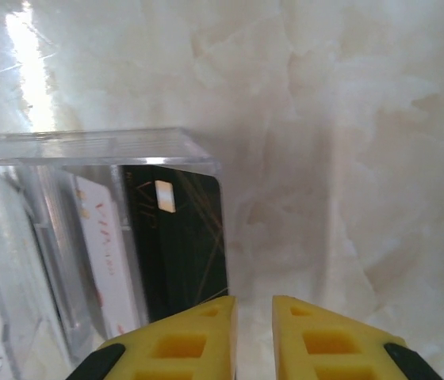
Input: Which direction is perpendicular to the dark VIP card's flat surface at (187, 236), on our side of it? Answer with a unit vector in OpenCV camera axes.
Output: x=-0.65, y=0.26, z=-0.72
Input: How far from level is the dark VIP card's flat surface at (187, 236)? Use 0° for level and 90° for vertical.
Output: 37 degrees
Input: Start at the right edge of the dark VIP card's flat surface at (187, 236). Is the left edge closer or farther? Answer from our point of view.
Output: Farther
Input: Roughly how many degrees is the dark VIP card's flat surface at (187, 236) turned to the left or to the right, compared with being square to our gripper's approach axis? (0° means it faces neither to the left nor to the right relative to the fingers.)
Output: Left by 35 degrees
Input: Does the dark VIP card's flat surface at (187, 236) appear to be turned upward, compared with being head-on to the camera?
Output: No
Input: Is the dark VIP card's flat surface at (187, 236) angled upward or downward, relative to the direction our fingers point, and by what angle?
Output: Up by 7 degrees
